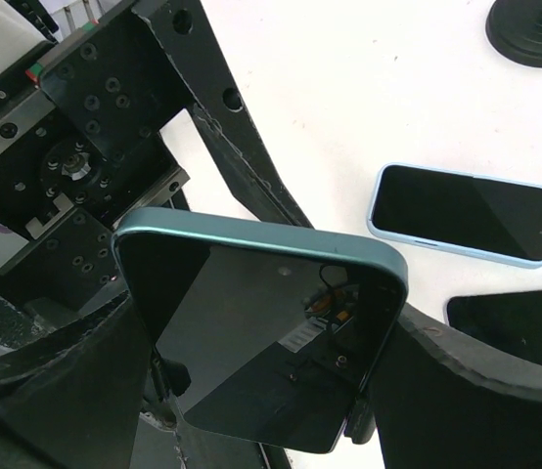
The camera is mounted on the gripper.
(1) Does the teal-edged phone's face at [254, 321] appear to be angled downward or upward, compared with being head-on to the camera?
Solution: down
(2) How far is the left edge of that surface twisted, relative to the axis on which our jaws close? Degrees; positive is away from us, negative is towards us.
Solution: 8
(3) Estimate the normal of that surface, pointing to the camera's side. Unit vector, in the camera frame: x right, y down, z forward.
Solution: x=-0.13, y=0.64, z=-0.75
